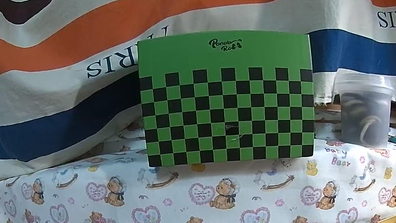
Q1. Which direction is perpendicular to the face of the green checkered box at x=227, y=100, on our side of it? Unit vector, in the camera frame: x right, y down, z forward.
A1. [-0.05, 0.04, -1.00]

